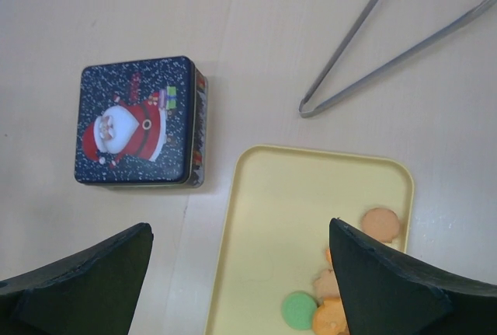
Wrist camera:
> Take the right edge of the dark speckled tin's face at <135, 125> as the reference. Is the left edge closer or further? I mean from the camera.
Further.
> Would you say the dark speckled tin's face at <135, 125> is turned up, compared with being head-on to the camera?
Yep.
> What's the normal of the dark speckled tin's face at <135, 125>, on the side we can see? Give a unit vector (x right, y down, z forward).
[-0.20, -0.20, -0.96]
